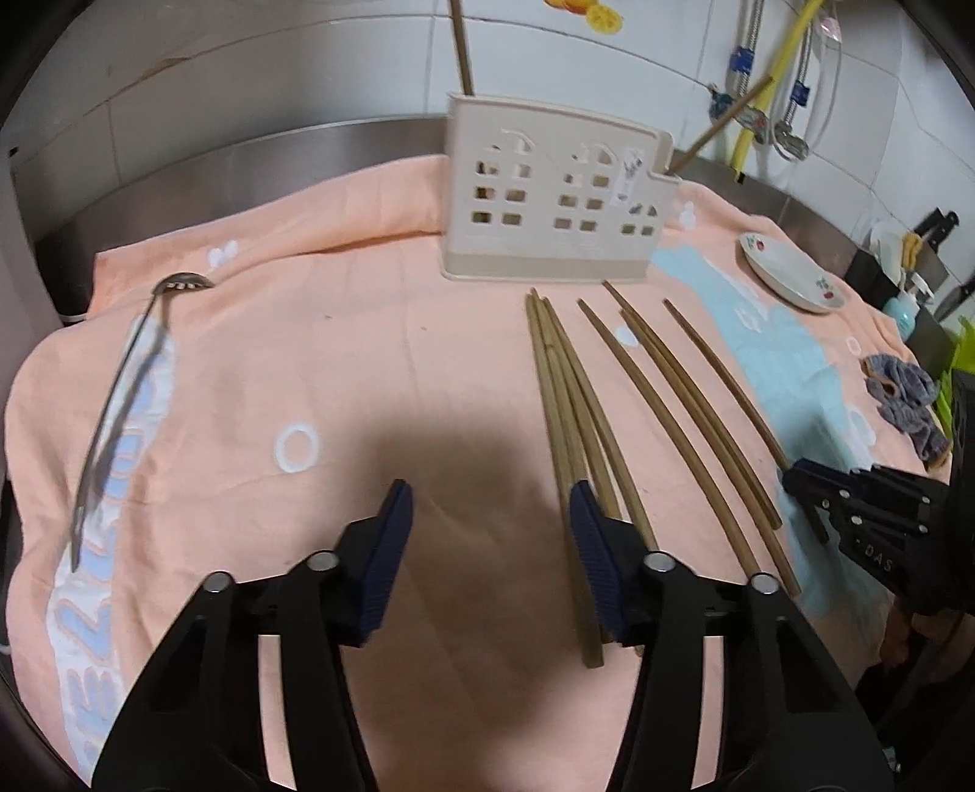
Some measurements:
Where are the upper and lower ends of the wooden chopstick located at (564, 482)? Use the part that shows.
(528, 294) and (588, 668)

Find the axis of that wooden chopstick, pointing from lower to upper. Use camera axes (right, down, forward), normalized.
[-0.04, -0.77, 0.64]

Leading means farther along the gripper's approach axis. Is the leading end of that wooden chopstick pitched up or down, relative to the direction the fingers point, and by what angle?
34 degrees up.

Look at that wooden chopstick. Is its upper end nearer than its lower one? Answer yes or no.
No.

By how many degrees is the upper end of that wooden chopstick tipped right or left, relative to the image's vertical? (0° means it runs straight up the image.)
9 degrees left.

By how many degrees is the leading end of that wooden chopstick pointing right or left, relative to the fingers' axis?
3 degrees left.

